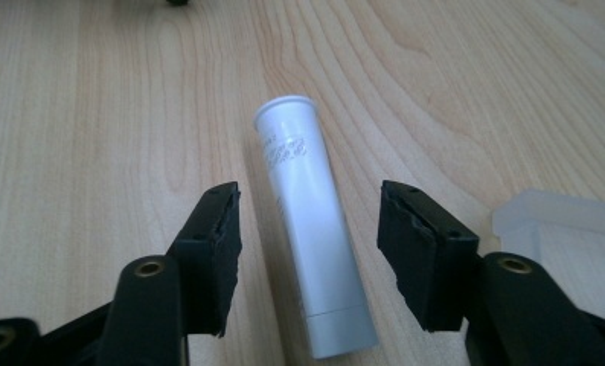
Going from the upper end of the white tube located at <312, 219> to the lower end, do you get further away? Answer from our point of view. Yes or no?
No.
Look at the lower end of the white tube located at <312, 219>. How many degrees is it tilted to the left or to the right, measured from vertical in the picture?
15° to the right.
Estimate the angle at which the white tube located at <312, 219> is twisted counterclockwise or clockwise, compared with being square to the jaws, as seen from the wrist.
16° counterclockwise.
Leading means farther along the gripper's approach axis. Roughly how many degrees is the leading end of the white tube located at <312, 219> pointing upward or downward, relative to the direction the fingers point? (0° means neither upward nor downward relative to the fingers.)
50° upward.
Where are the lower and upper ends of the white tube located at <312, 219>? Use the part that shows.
<347, 352> and <280, 97>
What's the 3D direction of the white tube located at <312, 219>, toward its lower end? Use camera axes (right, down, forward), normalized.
x=0.24, y=0.91, z=-0.35
